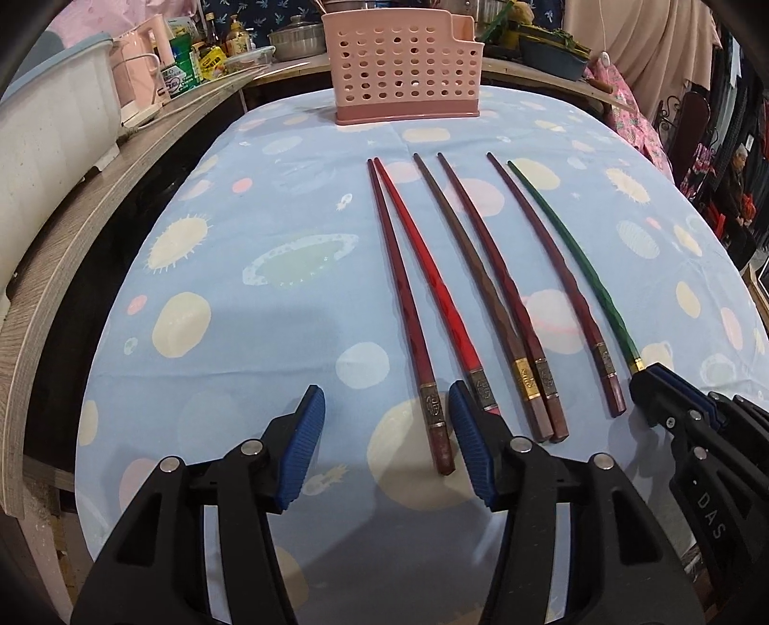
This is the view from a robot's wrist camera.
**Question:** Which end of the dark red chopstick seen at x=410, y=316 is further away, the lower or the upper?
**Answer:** the upper end

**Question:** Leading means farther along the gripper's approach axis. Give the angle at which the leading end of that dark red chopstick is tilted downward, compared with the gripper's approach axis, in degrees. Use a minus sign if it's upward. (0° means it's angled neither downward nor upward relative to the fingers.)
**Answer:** -41

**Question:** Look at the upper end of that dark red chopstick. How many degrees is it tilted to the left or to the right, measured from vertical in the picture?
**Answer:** 14° to the left

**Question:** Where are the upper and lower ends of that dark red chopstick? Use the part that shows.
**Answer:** x=368, y=159 and x=447, y=474

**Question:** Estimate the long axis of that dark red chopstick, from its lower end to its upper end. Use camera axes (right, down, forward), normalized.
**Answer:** (-0.16, -0.82, 0.54)

